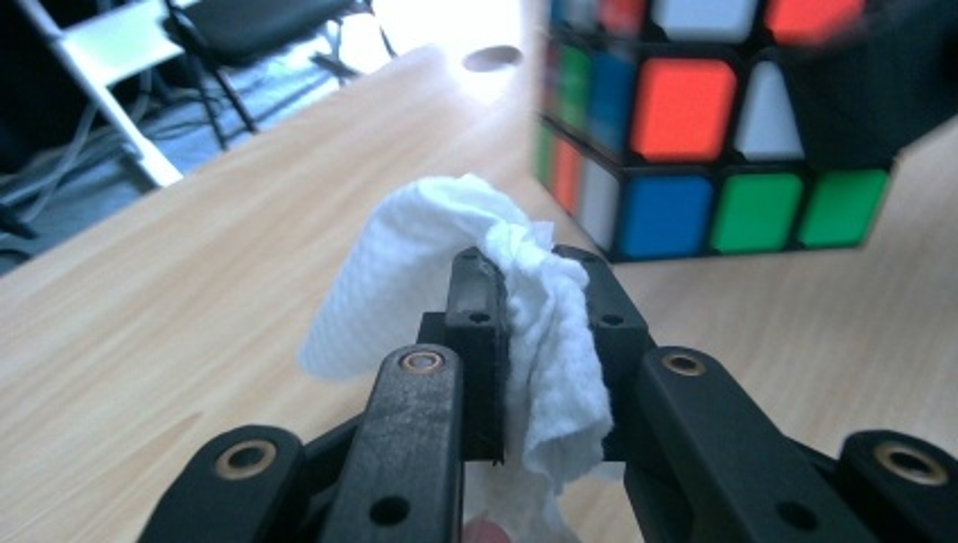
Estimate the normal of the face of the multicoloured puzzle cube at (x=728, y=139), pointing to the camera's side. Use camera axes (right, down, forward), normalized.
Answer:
(0.12, 0.48, -0.87)
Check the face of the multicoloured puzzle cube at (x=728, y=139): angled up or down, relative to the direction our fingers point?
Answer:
Down
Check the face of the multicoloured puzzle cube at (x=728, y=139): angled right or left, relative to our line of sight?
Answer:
Right
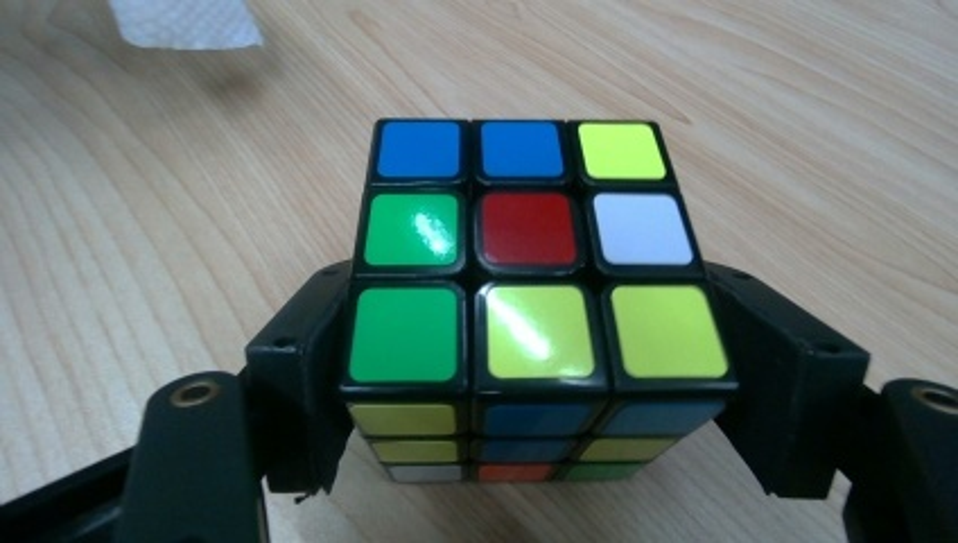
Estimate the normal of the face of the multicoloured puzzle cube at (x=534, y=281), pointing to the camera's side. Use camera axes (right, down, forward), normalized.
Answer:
(0.01, -0.54, -0.84)
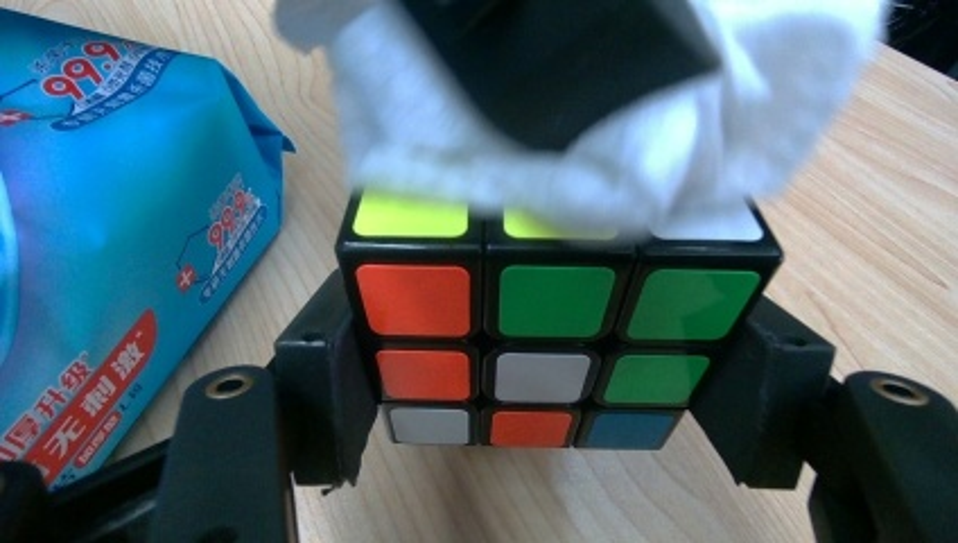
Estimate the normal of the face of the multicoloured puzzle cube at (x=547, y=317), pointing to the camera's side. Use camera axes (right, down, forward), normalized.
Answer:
(-0.02, 0.69, -0.72)
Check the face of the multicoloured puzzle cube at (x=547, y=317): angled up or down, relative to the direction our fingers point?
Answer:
Down
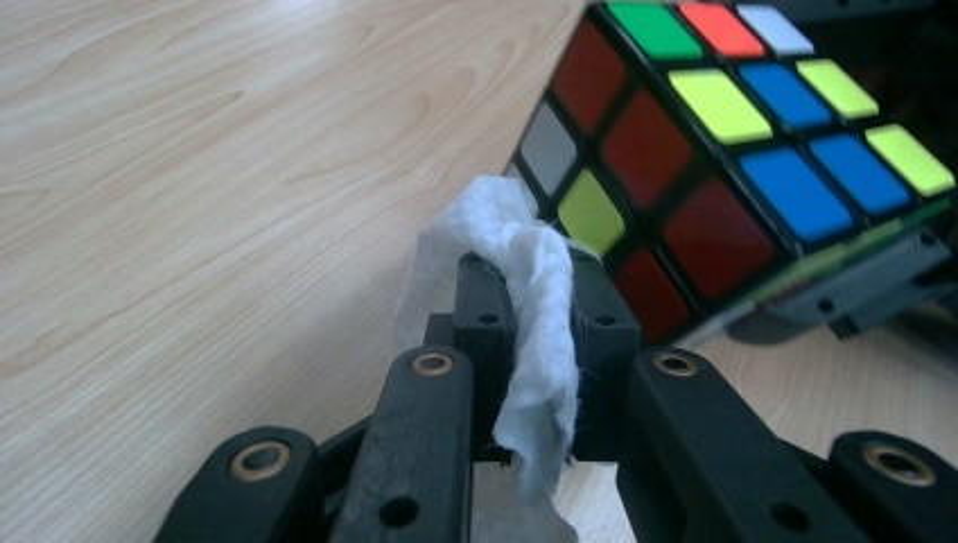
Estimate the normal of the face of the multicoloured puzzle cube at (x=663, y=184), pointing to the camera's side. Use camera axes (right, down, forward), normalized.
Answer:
(-0.87, 0.26, -0.41)
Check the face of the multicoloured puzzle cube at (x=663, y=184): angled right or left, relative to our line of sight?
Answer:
Left
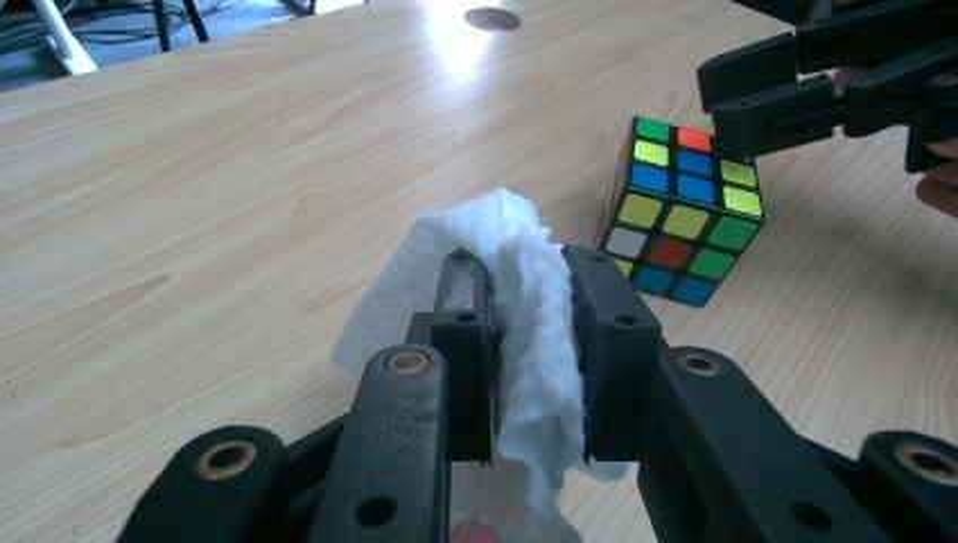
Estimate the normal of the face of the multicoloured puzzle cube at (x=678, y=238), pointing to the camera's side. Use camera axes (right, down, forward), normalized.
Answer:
(-0.25, 0.71, -0.66)
